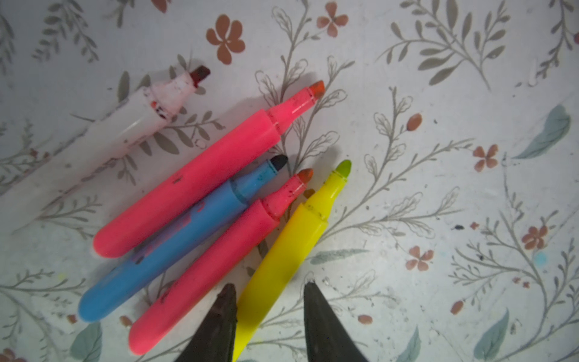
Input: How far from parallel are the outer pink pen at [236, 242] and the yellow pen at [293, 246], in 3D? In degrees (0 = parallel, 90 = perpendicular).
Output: 14°
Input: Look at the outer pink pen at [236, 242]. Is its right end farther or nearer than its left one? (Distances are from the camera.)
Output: nearer
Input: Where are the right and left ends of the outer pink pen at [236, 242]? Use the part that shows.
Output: [311, 169] and [128, 346]
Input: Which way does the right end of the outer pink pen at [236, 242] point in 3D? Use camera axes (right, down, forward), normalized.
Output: (0.73, -0.68, -0.08)
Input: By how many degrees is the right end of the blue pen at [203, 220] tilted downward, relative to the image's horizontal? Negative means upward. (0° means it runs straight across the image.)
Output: -38
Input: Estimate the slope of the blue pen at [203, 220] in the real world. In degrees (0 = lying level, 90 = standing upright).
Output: 2°
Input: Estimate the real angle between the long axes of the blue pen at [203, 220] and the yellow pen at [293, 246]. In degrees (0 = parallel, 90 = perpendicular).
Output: 20°
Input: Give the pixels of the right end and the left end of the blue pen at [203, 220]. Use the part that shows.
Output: [286, 155] and [80, 316]
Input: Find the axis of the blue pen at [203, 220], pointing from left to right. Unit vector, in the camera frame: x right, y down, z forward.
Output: (0.81, -0.59, -0.03)
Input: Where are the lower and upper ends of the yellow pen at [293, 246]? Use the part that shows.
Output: [224, 351] and [349, 160]
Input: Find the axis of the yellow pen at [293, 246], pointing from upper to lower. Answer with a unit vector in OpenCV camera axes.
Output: (-0.55, 0.83, 0.05)
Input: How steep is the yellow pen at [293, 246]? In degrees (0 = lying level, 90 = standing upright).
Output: 4°
